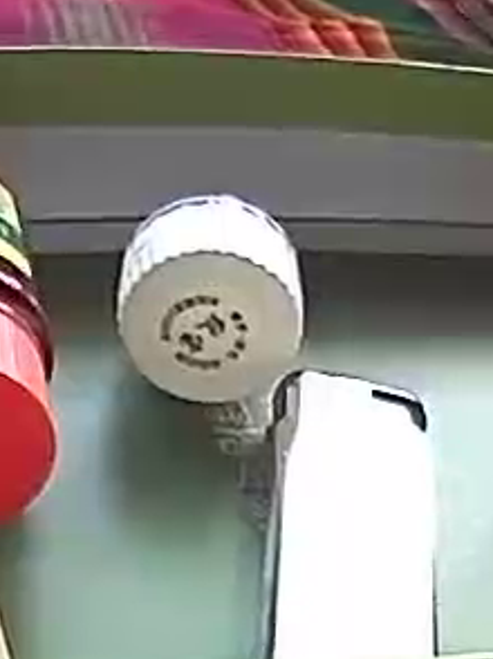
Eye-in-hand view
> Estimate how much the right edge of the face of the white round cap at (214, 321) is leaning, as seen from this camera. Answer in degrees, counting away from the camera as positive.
2
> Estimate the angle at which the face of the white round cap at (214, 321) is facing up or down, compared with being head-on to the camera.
down by 26°
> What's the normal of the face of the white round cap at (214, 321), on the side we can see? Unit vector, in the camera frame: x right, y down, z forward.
(0.05, 0.44, -0.90)
